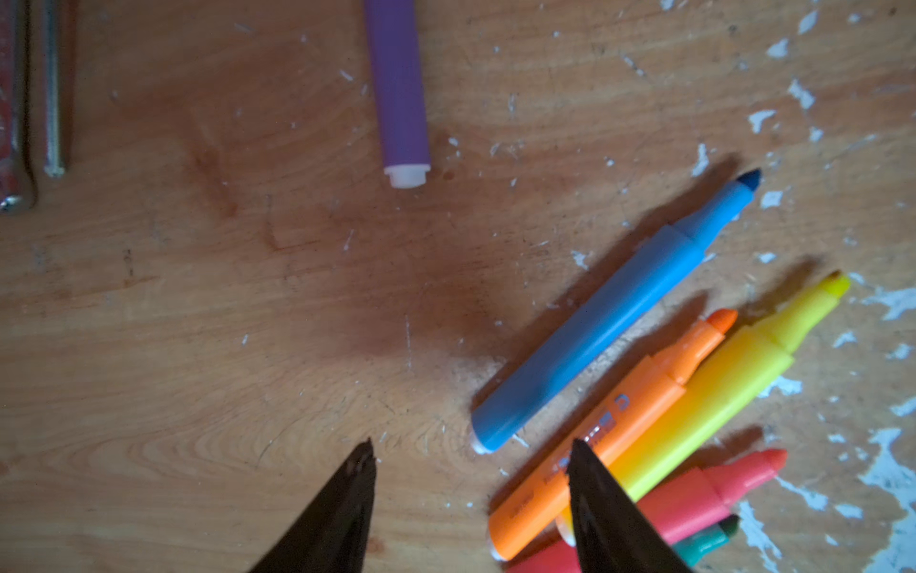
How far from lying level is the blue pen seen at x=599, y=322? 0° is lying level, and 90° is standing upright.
1 deg

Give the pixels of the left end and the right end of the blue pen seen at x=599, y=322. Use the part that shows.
x=470, y=443 and x=760, y=170

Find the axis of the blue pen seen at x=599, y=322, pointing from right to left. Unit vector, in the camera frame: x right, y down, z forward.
[-0.64, 0.70, 0.32]

